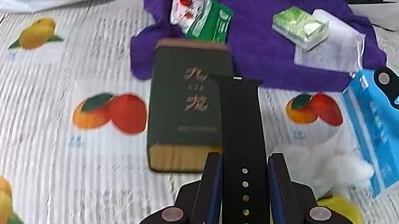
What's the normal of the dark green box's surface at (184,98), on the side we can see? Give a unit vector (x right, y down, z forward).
(0.11, -0.55, -0.83)
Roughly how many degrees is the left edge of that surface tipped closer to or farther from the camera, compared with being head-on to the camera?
closer to the camera by 5°
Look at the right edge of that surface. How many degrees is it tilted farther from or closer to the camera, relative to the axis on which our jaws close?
farther from the camera by 13°
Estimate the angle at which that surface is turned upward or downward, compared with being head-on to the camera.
upward by 36°
